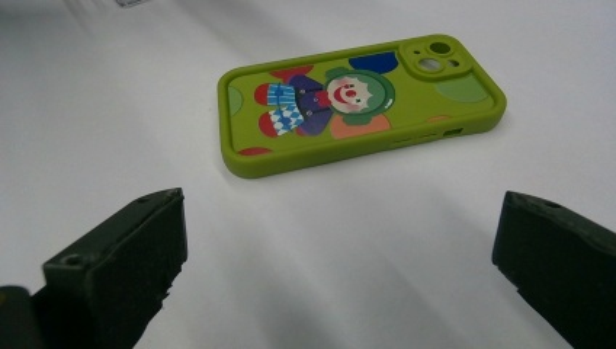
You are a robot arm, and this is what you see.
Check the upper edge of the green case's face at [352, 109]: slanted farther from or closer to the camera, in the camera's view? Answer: farther
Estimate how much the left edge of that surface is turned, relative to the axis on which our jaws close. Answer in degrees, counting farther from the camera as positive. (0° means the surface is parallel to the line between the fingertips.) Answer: 3
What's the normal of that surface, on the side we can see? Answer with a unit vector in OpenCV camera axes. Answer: [-0.05, -0.57, -0.82]
